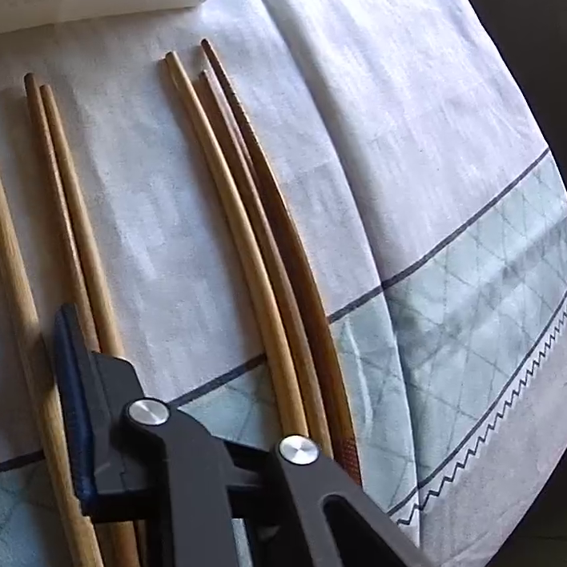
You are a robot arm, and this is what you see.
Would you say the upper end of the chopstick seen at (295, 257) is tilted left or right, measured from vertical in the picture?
left
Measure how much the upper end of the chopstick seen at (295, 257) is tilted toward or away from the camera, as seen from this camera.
0°
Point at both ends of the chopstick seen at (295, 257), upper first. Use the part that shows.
(201, 40) and (351, 484)
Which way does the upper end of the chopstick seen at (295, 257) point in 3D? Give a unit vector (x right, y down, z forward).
(-0.34, -0.94, -0.03)
